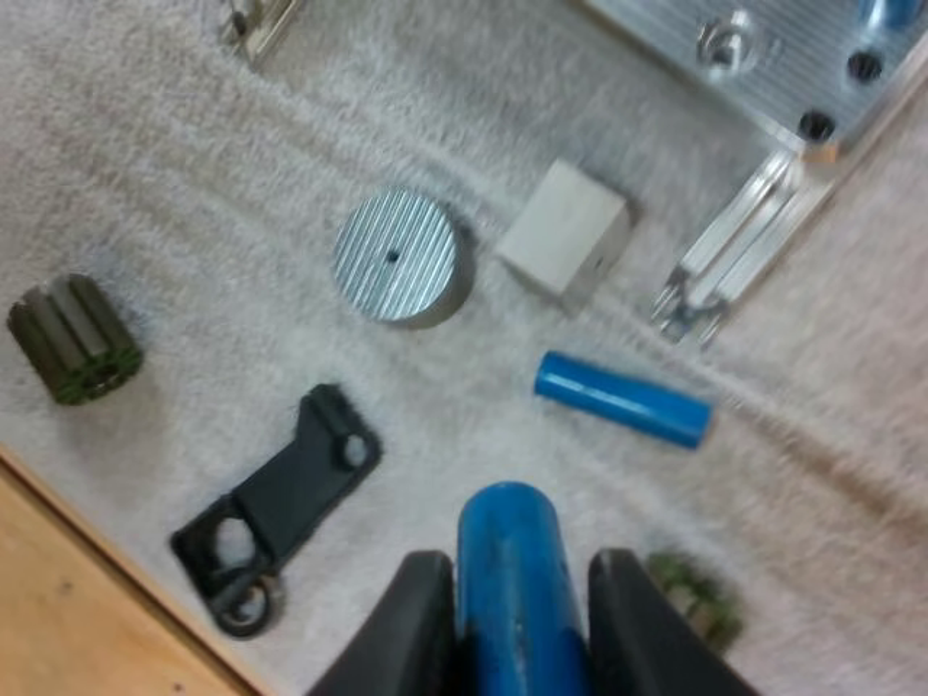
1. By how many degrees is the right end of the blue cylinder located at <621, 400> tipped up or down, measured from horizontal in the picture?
20 deg down
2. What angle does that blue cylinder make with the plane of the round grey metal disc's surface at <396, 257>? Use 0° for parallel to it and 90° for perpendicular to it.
1 deg
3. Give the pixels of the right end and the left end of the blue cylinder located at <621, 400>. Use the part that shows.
<707, 431> and <538, 370>
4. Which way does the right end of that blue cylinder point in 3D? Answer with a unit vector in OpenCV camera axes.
(0.91, 0.33, -0.26)
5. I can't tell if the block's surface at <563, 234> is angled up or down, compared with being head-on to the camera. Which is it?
up
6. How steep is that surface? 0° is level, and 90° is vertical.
4 deg
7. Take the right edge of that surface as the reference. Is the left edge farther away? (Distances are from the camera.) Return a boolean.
true
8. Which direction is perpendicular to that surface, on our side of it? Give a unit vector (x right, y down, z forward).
(-0.25, -0.15, -0.96)
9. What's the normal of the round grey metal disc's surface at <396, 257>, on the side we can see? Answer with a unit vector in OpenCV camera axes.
(-0.25, -0.13, -0.96)
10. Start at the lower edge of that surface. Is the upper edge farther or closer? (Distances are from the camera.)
farther
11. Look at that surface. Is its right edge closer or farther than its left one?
closer
